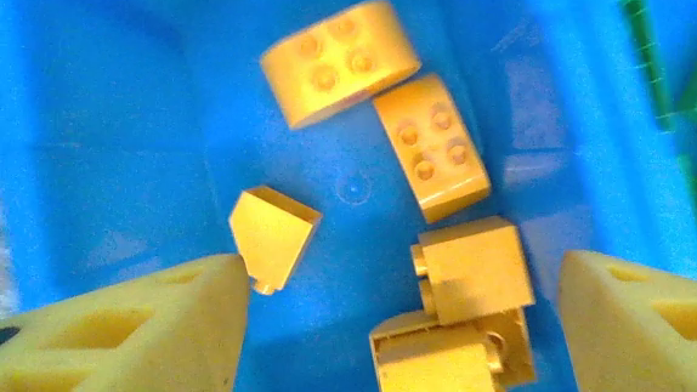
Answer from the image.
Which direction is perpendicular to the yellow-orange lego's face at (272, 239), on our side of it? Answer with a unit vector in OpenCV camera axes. (-0.05, 0.02, -1.00)
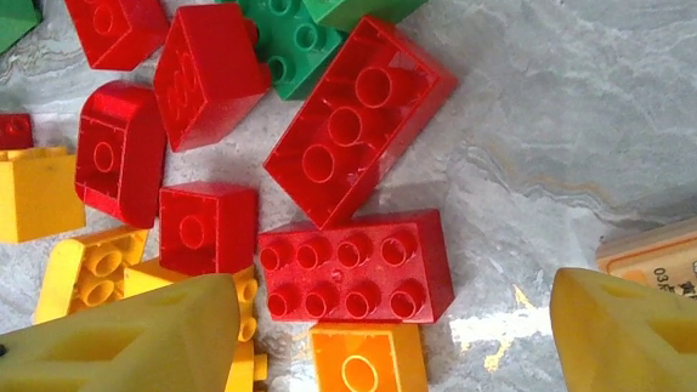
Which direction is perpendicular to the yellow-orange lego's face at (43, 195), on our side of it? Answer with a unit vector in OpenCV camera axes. (0.84, 0.10, -0.53)
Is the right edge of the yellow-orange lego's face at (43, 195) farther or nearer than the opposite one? farther
